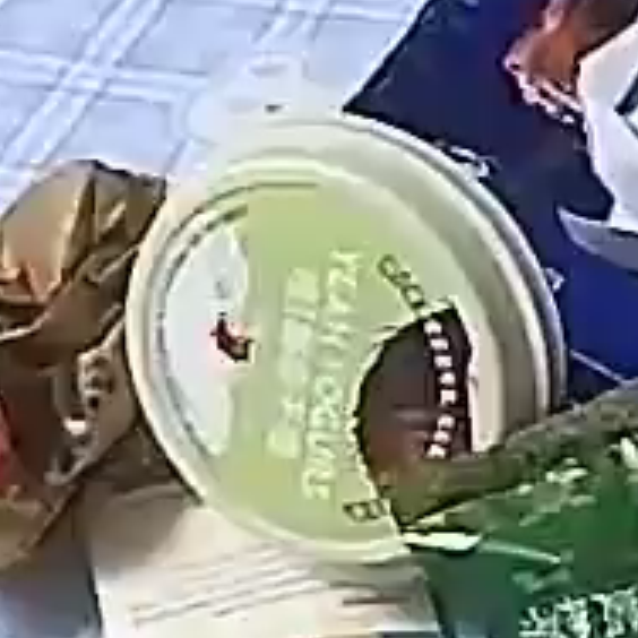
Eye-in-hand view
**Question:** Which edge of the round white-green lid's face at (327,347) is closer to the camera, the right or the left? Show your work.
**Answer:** Normal (right, down, forward): [-0.47, 0.29, -0.83]
Result: right

